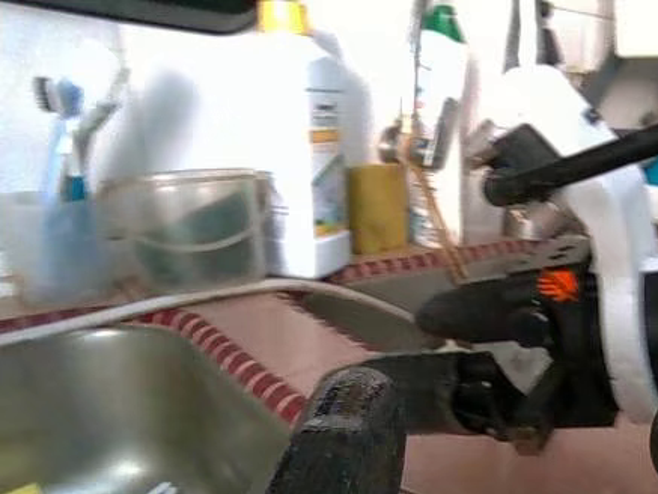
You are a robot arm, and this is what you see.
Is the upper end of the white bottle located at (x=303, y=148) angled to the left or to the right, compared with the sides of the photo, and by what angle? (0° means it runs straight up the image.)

7 degrees to the left

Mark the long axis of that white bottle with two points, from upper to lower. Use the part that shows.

(x=286, y=0) and (x=318, y=277)

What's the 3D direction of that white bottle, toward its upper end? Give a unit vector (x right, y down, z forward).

(-0.08, -0.98, -0.19)

